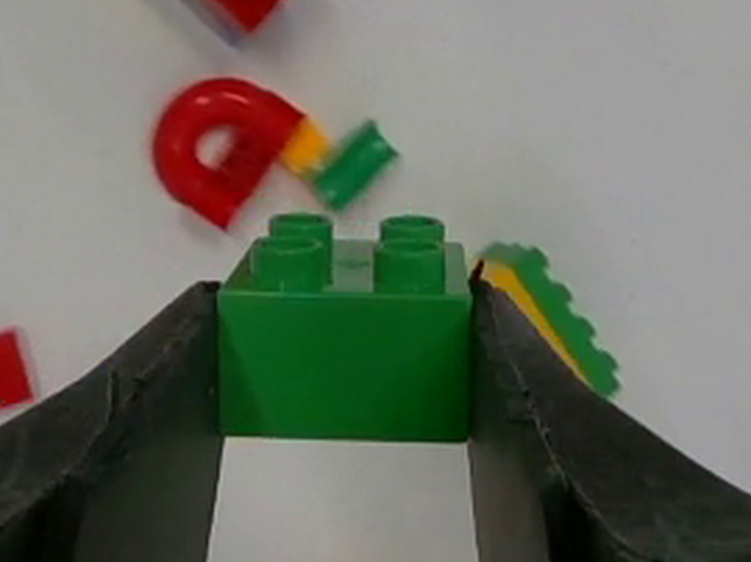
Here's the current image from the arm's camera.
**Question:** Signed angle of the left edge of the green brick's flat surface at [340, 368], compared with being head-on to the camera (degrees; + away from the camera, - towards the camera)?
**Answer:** 4

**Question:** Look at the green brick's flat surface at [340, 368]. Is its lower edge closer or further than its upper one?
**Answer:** further

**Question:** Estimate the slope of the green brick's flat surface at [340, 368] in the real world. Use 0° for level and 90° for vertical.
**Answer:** 22 degrees

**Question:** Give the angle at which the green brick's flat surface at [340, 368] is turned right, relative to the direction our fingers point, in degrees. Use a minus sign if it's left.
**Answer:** -1

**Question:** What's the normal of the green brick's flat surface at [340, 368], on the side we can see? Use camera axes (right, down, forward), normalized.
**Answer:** (-0.04, 0.33, -0.94)

